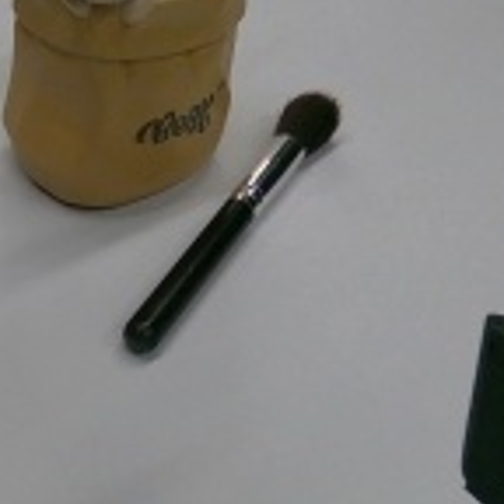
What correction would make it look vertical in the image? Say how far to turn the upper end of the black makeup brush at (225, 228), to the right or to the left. turn it 38° left
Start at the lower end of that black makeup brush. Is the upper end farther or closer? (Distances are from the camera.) farther
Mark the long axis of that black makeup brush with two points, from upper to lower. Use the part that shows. (329, 96) and (129, 350)
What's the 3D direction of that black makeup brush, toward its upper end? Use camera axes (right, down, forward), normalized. (0.40, -0.57, 0.72)
